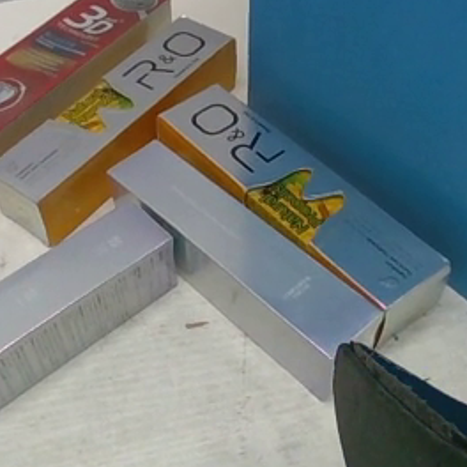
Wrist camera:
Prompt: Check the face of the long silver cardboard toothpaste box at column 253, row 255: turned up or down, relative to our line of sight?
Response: up

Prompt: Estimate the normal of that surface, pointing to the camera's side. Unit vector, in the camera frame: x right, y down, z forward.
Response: [-0.01, -0.64, -0.77]

